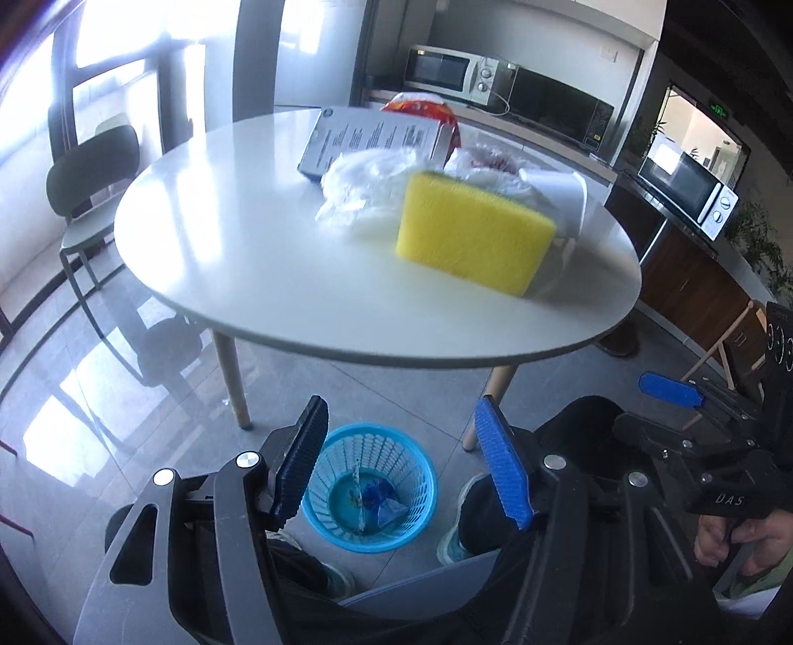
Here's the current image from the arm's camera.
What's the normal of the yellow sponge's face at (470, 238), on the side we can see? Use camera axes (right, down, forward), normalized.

x=-0.30, y=0.65, z=-0.70

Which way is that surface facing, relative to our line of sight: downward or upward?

downward

